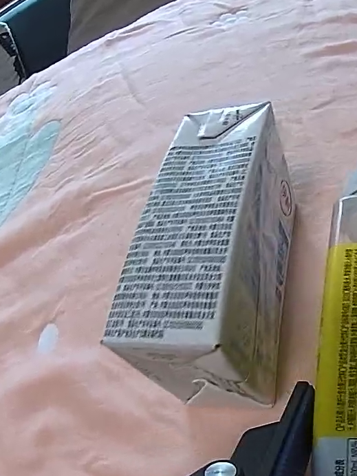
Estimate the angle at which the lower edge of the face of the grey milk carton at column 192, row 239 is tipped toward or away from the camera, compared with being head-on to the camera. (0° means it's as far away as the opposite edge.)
40° toward
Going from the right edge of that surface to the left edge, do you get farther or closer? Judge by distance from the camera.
farther
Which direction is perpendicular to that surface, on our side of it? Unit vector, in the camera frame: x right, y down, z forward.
x=-0.37, y=-0.61, z=-0.70
